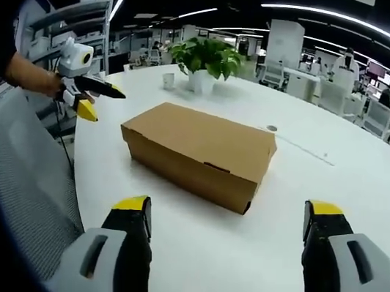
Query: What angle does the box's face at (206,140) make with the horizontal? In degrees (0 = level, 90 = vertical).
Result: 0 deg.
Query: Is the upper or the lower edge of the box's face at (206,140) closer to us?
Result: The lower edge.
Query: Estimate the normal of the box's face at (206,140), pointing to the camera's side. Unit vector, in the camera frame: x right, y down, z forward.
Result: [0.00, -0.81, -0.59]
